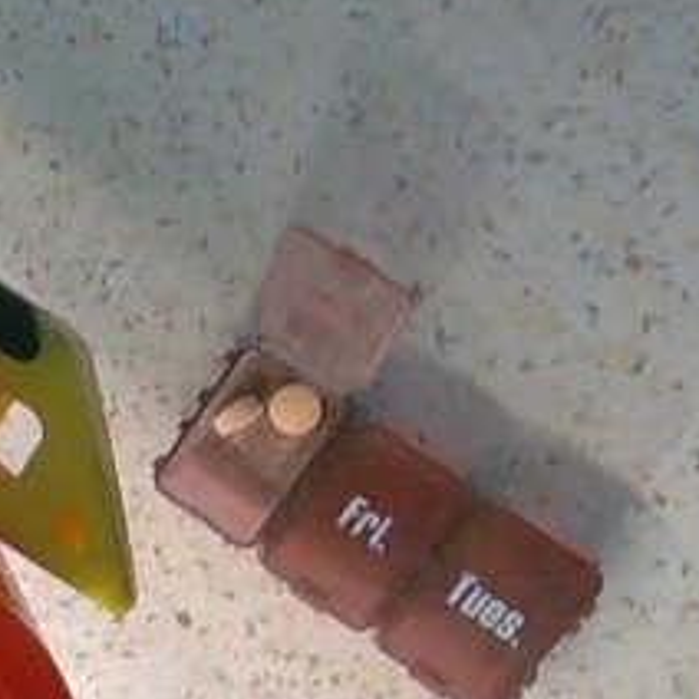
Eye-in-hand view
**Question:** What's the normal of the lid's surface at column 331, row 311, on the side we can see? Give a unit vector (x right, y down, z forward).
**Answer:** (-0.52, 0.67, -0.53)

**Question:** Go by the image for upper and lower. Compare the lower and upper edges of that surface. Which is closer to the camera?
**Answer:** upper

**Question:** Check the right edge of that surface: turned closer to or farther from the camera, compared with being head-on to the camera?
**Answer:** closer

